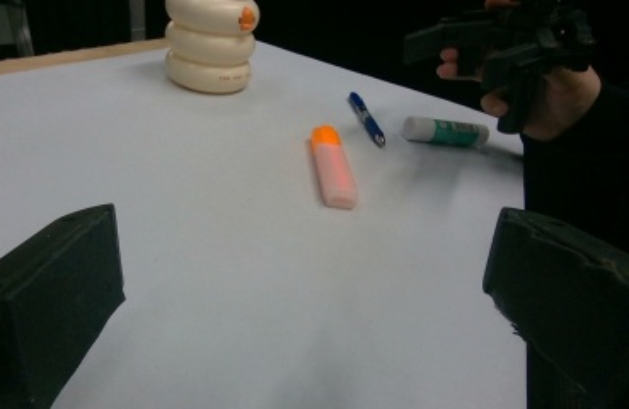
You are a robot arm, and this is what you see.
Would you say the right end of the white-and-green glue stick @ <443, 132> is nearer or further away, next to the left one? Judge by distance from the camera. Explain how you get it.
Ends: right <488, 138>; left <402, 127>
Axis, left to right (right, down, forward): x=0.95, y=0.07, z=0.31
Result: Further away.

